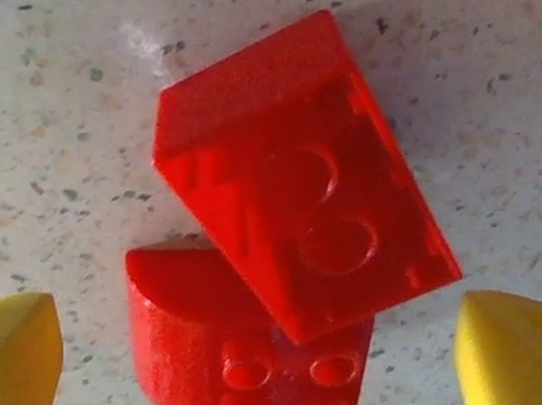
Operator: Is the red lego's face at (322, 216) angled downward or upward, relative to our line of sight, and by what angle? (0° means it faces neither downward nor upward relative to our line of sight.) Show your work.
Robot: Normal (right, down, forward): x=0.11, y=0.60, z=-0.79
Result: down by 39°
